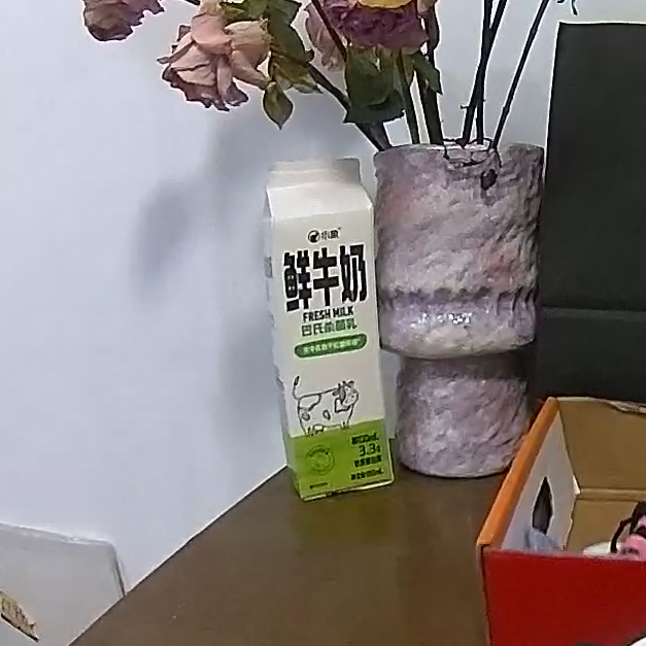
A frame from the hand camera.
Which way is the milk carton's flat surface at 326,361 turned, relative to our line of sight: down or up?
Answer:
down
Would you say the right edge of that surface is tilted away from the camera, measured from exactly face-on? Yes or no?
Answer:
yes
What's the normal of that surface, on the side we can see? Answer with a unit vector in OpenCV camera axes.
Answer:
[0.15, 0.12, -0.98]
